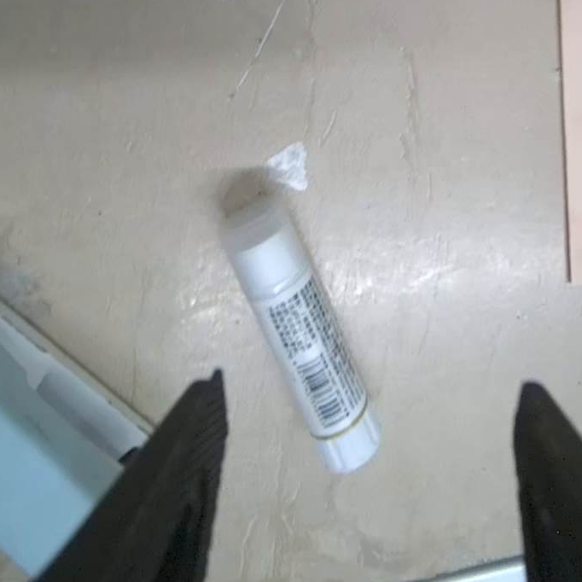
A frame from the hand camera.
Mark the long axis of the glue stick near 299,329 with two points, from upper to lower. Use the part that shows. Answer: 244,207 and 361,466
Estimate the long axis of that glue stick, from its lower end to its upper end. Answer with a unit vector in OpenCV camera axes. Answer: [-0.43, -0.82, -0.37]
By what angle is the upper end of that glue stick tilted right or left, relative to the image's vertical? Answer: 24 degrees left
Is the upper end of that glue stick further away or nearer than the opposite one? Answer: nearer
